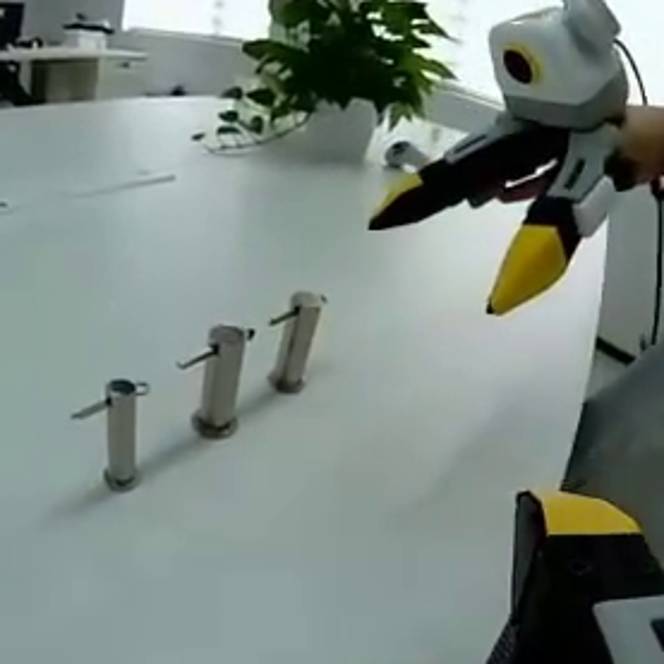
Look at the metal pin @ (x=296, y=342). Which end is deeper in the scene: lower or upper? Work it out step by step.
Ends: upper (x=308, y=291); lower (x=284, y=392)
Axis, lower to upper (right, down, forward): [0.23, -0.87, -0.43]
Result: lower
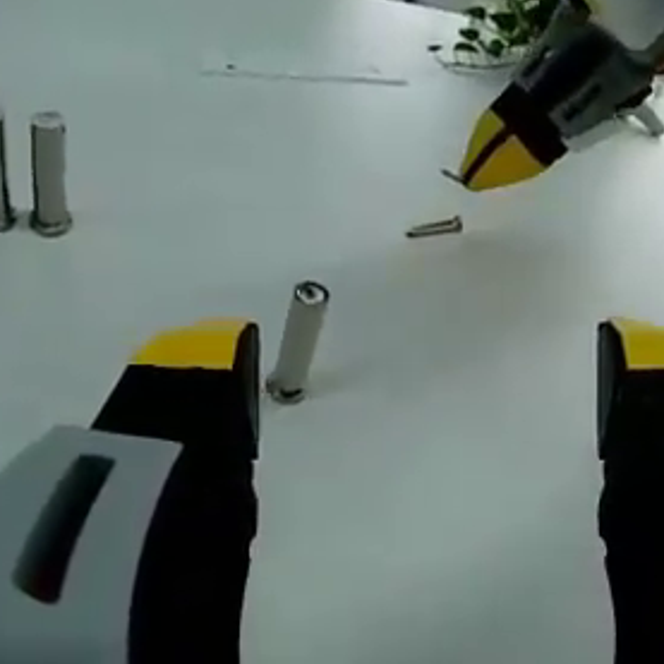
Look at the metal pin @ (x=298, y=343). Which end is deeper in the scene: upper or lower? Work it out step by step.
Ends: upper (x=315, y=282); lower (x=282, y=403)
Axis, lower to upper (right, down, forward): [0.23, -0.68, -0.69]
Result: lower
